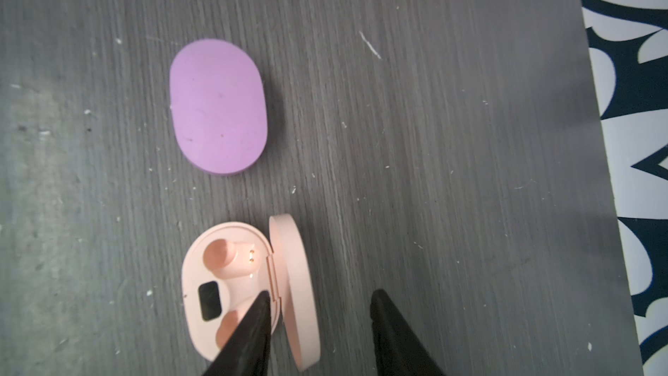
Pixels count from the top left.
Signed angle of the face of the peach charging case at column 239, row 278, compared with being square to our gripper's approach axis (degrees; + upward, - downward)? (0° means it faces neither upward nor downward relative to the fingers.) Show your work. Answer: Normal (right, down, forward): [0.41, -0.05, -0.91]
Fingers: [-0.05, -0.53, 0.85]
Result: 35
